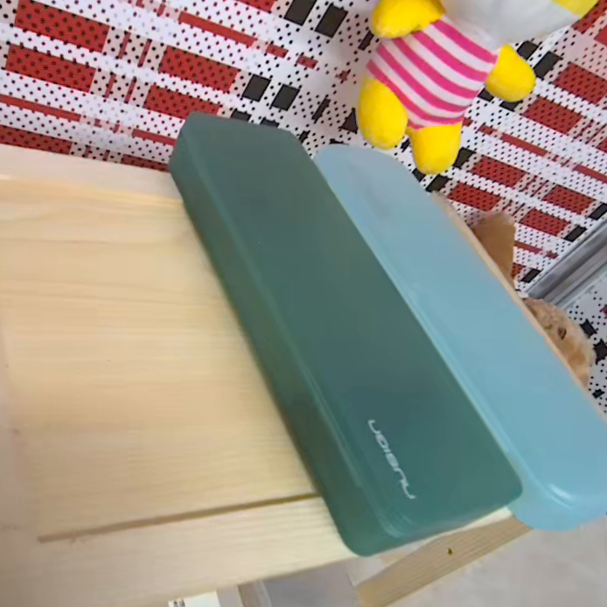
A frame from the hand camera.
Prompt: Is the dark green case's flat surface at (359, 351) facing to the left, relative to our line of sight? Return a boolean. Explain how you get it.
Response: Normal (right, down, forward): [0.50, -0.65, -0.58]
Result: False

